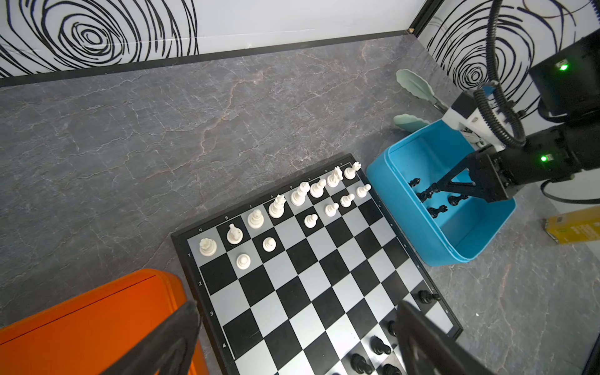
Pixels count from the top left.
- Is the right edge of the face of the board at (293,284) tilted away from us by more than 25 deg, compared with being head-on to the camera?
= No
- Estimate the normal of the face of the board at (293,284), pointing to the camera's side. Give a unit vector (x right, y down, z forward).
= x=0.26, y=-0.40, z=-0.88
